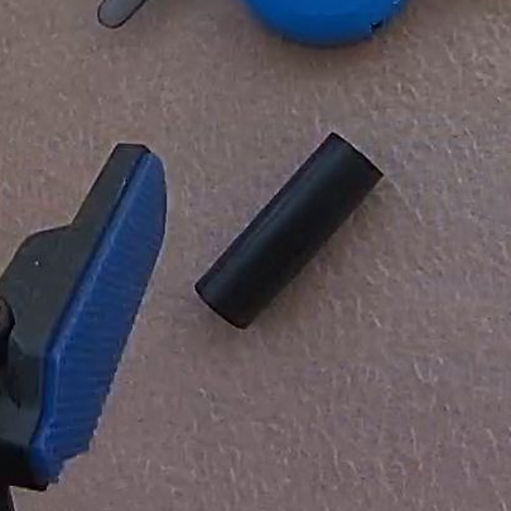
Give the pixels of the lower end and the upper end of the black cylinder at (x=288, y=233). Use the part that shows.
(x=213, y=313) and (x=361, y=152)
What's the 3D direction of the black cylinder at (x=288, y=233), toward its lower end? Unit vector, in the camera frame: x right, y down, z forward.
(-0.67, 0.74, 0.12)
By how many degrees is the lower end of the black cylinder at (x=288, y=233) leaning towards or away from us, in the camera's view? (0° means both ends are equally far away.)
4 deg away
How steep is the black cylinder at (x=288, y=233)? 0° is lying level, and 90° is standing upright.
0 deg
